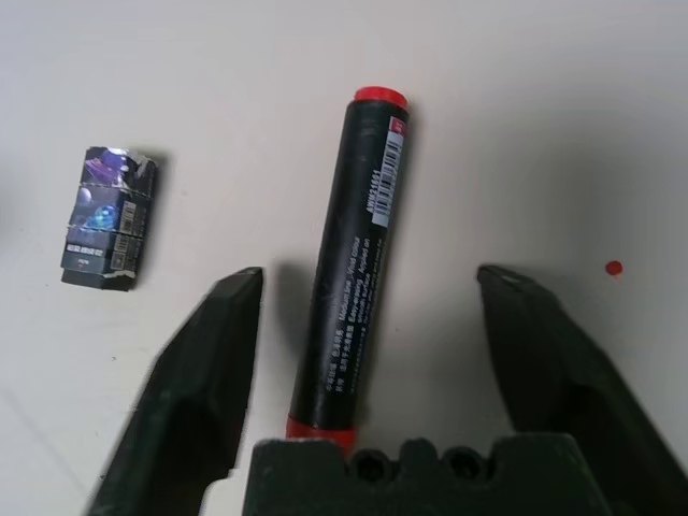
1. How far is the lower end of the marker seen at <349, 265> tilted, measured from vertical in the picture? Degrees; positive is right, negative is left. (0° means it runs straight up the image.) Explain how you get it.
Ends: lower <315, 444>; upper <383, 87>
Result: -11
